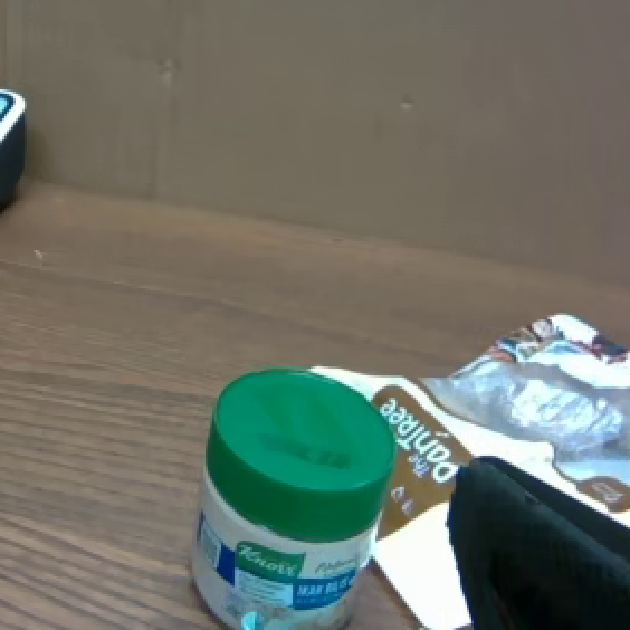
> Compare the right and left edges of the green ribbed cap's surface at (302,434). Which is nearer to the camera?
Left.
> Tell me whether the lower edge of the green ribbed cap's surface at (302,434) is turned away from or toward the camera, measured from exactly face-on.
Toward.
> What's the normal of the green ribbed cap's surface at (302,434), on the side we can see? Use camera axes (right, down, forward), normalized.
x=0.18, y=-0.82, z=-0.55
